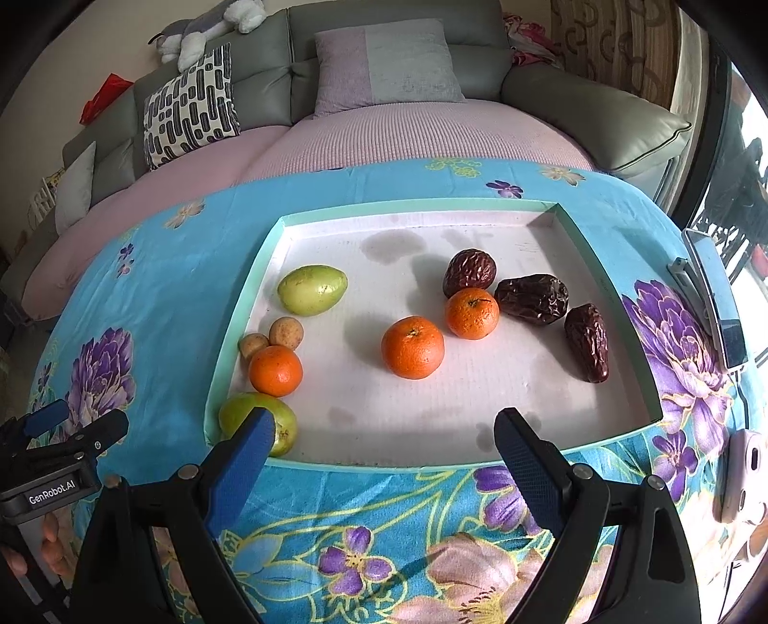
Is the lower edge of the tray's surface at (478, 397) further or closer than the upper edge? closer
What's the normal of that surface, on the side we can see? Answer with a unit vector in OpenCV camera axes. [-0.11, -0.61, -0.78]
